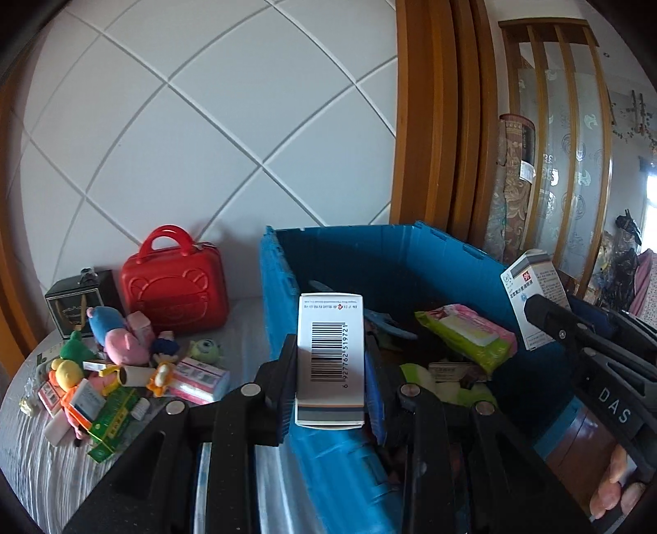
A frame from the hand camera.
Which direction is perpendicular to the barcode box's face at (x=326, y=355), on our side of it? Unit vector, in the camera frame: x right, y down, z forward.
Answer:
[0.00, -0.46, -0.89]
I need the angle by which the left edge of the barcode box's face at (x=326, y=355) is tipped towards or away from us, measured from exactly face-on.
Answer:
0°.
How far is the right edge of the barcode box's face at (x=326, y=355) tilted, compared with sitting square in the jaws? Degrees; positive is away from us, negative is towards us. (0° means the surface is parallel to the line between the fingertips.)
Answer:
-1
